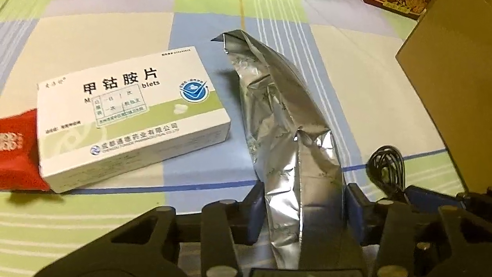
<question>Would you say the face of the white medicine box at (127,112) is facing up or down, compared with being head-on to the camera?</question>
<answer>up</answer>
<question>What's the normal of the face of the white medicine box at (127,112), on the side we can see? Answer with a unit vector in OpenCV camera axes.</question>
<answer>x=0.21, y=-0.51, z=-0.84</answer>
